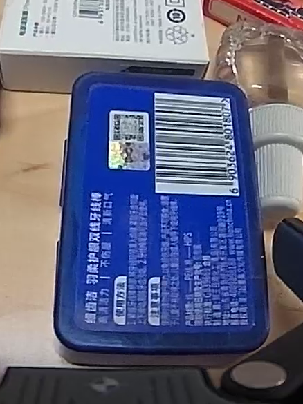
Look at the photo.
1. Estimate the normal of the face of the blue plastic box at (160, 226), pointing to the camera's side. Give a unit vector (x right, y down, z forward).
x=0.13, y=-0.40, z=-0.91
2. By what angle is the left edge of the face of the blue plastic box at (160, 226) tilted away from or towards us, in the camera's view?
towards us by 9 degrees
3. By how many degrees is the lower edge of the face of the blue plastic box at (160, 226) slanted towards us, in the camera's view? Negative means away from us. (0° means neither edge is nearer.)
21
